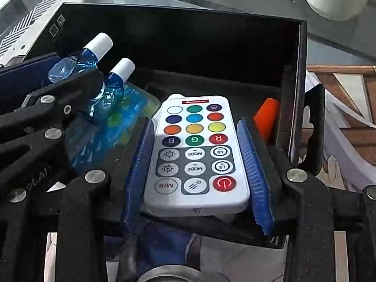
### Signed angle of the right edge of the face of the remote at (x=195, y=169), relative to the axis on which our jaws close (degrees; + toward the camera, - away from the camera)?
6

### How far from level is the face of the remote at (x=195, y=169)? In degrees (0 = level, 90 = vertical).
25°

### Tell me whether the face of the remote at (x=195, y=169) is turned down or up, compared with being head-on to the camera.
Up

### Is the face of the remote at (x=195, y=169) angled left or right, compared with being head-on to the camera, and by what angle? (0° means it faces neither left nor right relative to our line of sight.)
Left by 7°

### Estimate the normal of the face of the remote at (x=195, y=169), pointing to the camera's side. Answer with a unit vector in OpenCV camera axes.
x=-0.11, y=-0.74, z=-0.67

